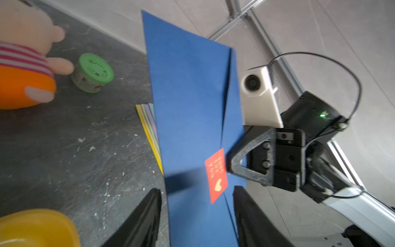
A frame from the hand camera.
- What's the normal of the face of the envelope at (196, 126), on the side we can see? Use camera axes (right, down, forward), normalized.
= x=0.69, y=-0.01, z=-0.73
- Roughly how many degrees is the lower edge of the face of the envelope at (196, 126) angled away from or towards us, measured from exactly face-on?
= 0°
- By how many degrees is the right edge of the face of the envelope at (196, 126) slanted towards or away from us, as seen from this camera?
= Away by 43°
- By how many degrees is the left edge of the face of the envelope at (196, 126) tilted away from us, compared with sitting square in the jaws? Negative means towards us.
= -43
